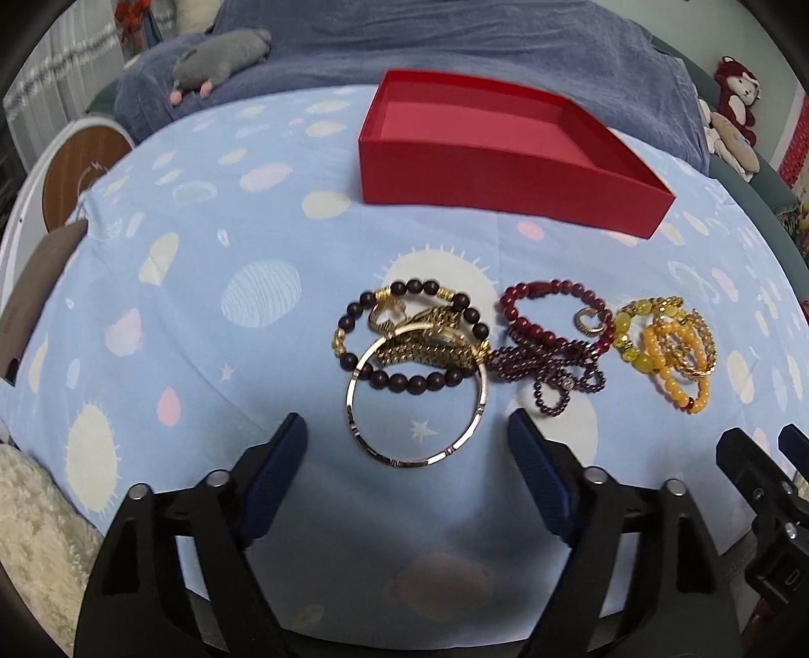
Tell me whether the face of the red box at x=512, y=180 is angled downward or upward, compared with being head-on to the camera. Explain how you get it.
Normal (right, down, forward): (-0.01, 0.85, -0.52)
Result: downward
